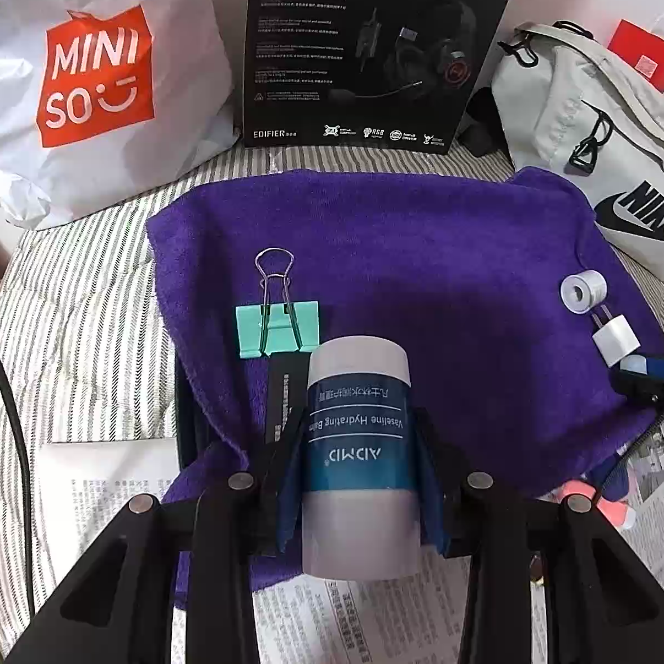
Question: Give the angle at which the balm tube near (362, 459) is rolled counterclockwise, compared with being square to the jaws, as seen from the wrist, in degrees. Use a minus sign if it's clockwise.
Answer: -1

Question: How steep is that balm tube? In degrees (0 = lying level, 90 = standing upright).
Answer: 1 degree

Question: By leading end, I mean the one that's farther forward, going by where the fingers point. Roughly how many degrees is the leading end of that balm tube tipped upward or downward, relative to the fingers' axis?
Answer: 47 degrees upward

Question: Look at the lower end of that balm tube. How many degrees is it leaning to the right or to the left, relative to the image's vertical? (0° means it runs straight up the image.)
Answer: 1 degree to the left

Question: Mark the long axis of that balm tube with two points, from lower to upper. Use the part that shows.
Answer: (360, 580) and (364, 336)

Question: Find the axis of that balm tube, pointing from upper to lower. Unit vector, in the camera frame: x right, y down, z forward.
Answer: x=-0.05, y=0.88, z=-0.46

